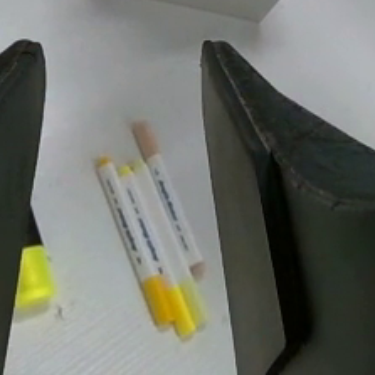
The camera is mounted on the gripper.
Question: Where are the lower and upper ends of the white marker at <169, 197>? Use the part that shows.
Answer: <201, 278> and <138, 122>

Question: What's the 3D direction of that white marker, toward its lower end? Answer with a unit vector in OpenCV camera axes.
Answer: [0.38, 0.89, -0.23]

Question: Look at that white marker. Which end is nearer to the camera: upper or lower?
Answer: Lower

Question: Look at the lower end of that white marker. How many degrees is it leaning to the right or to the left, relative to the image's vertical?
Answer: Right by 22 deg

